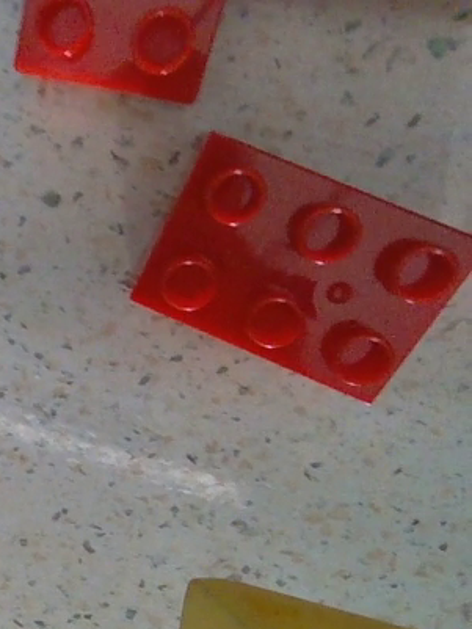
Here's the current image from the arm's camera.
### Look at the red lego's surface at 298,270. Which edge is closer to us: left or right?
left

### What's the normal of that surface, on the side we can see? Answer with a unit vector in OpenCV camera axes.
(0.17, 0.21, -0.96)

